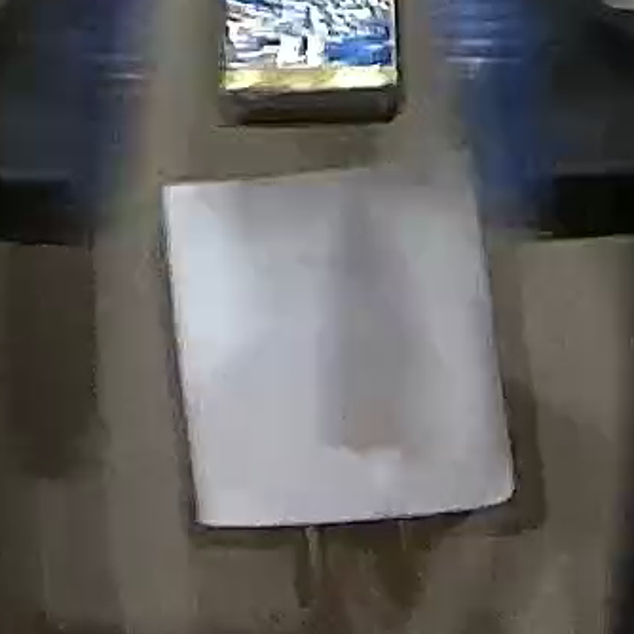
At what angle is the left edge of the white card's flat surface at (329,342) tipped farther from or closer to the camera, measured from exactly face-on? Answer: 6 degrees farther.
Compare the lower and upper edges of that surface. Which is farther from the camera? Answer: Lower.
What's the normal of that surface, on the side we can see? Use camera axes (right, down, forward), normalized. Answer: x=-0.12, y=0.15, z=-0.98
